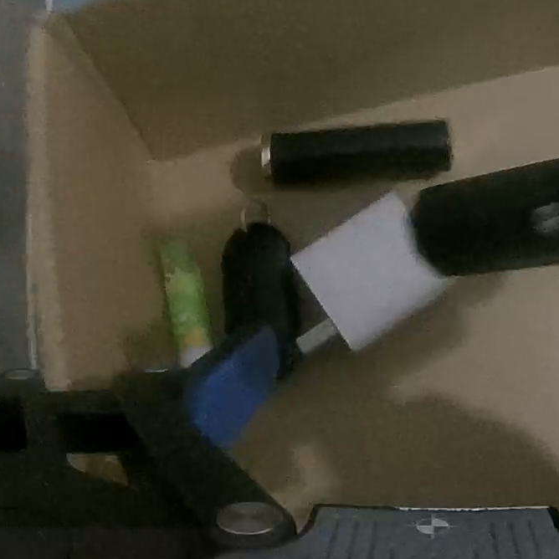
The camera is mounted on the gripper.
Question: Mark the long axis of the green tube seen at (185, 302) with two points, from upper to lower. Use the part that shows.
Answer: (173, 240) and (198, 364)

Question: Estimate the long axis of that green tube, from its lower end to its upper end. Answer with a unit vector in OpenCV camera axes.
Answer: [-0.23, -0.94, 0.27]

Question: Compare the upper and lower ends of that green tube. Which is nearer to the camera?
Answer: the lower end

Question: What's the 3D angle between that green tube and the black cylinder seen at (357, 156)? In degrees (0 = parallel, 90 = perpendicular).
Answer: 81 deg

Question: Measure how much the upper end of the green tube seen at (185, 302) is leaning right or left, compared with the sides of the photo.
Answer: 11 deg left

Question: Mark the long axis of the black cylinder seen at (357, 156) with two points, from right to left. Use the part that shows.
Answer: (452, 146) and (261, 167)

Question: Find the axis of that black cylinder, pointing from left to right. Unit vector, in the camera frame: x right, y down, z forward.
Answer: [0.98, -0.11, -0.15]

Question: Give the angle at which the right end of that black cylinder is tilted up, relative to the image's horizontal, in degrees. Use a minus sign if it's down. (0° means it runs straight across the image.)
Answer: 6

